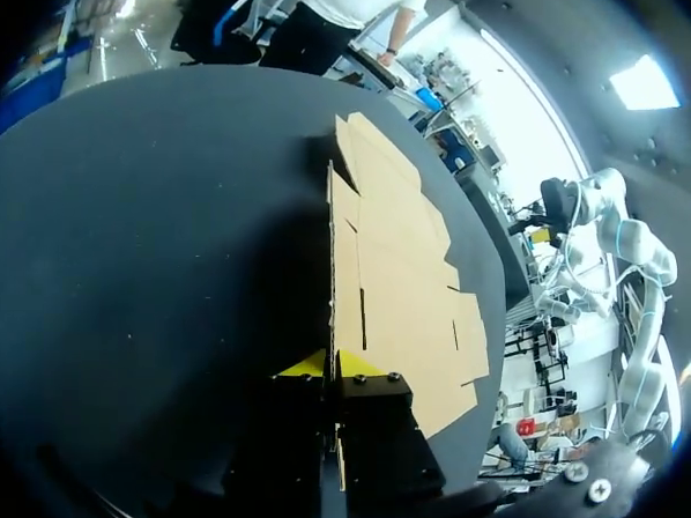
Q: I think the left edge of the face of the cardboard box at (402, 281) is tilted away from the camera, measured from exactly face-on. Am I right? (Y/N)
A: N
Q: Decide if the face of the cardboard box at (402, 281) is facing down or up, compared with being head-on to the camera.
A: up
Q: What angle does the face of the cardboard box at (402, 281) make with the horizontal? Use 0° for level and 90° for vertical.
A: 2°
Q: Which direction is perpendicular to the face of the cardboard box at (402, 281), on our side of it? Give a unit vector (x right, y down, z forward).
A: [0.64, -0.37, -0.68]
